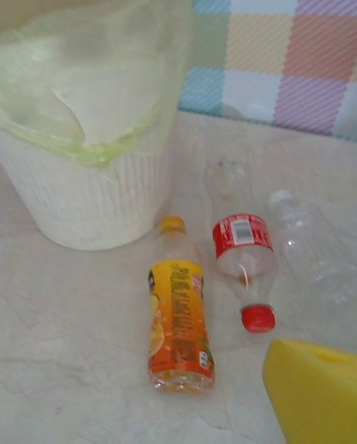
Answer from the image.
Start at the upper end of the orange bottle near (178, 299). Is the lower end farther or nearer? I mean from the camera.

nearer

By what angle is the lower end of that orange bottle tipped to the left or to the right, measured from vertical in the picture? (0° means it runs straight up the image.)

right by 2 deg

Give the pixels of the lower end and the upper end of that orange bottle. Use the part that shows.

(181, 391) and (175, 215)

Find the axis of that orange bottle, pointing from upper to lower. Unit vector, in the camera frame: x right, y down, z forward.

[0.03, 0.70, -0.72]

